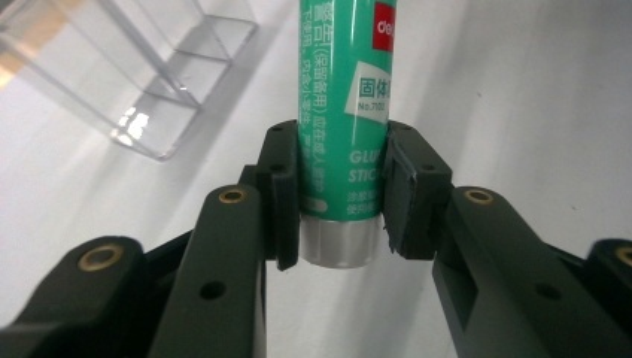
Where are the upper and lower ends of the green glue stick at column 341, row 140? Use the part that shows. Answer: column 345, row 0 and column 336, row 267
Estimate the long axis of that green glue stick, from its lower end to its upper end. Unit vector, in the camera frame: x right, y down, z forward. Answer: [0.02, -0.97, -0.24]
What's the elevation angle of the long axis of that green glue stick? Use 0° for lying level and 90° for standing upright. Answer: 39 deg
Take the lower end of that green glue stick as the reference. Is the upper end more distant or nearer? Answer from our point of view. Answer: nearer
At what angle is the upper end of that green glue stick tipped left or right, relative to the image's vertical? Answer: right by 2 deg
